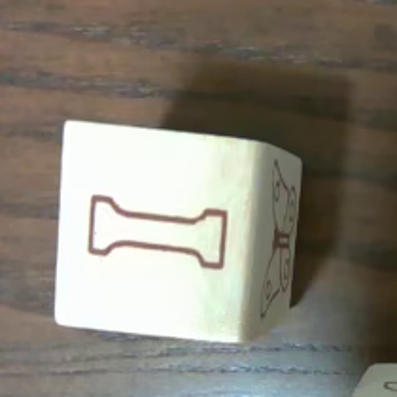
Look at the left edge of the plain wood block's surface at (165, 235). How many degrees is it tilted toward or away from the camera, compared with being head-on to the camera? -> Away by 23°.
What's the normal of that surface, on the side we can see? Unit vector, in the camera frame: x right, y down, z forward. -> (-0.35, -0.02, -0.94)
